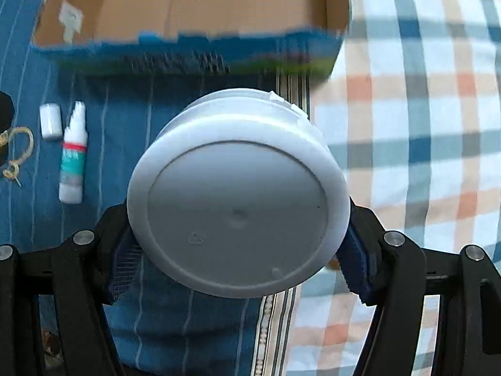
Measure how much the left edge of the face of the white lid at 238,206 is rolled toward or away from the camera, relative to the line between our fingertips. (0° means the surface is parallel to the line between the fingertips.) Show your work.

Normal (right, down, forward): [-0.02, 0.47, -0.88]
Line between the fingertips: [1.00, 0.00, 0.04]
Result: 3° away

